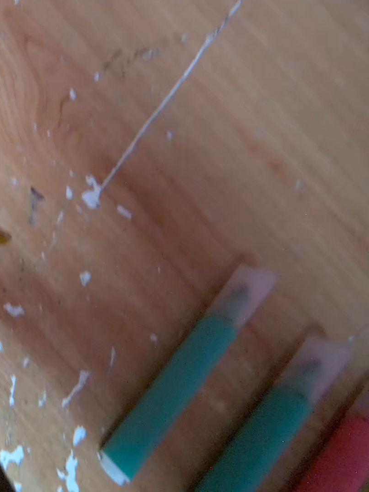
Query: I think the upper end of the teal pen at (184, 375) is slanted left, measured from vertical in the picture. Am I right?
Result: no
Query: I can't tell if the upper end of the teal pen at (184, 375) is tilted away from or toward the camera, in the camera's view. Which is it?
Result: away
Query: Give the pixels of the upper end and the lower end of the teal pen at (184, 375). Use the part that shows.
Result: (261, 267) and (110, 477)
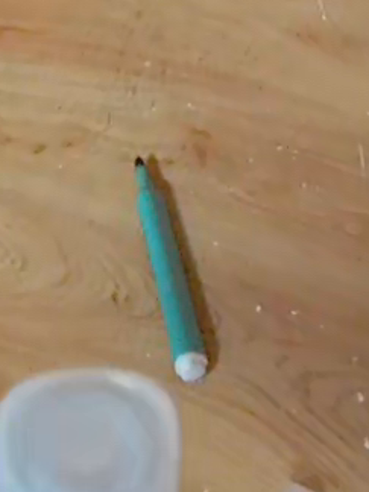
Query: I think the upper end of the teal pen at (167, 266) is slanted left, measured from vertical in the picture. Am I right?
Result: yes
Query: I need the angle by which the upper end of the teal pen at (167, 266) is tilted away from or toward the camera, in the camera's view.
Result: away by 36 degrees
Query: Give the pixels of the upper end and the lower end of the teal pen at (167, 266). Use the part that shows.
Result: (141, 156) and (195, 381)
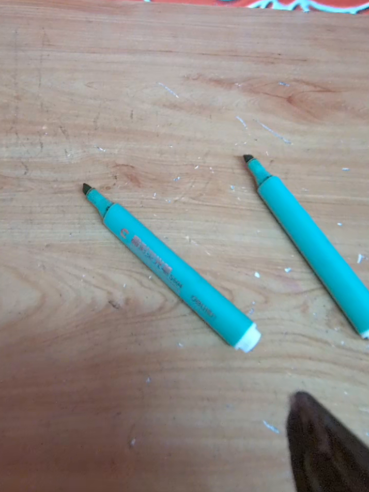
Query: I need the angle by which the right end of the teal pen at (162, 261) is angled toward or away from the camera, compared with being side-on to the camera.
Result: toward by 16 degrees
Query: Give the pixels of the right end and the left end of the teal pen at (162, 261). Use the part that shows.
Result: (255, 345) and (81, 187)
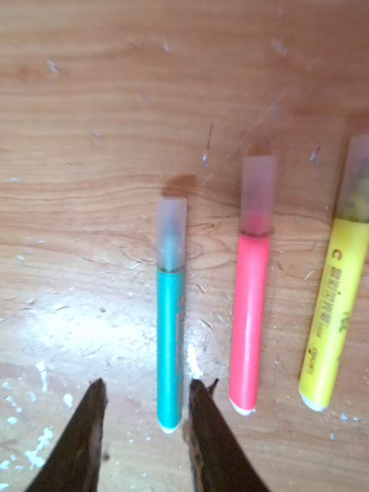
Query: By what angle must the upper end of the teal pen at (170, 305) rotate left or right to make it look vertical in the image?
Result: turn it left by 1 degree
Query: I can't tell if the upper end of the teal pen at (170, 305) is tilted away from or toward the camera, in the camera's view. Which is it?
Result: toward
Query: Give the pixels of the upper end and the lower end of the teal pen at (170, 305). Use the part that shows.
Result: (171, 197) and (168, 433)
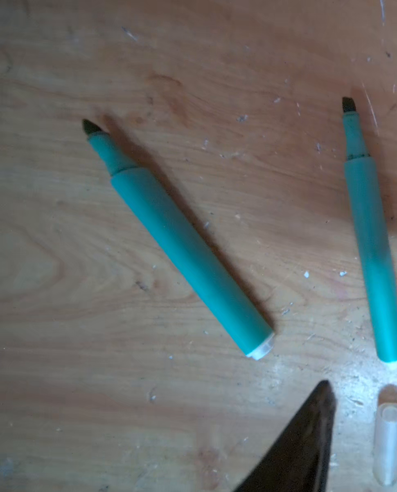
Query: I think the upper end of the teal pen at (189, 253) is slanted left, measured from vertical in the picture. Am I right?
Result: yes
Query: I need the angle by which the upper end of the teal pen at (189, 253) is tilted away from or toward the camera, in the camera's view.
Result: away by 13 degrees
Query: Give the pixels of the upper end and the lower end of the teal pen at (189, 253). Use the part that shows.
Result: (86, 119) and (266, 353)
